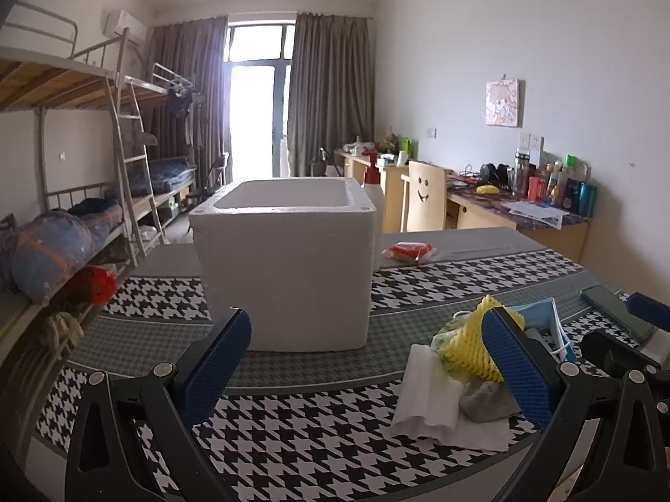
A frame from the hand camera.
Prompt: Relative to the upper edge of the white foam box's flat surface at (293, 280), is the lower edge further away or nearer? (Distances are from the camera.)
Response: further away

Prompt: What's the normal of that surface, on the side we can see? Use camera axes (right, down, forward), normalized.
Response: (0.06, 0.42, -0.91)

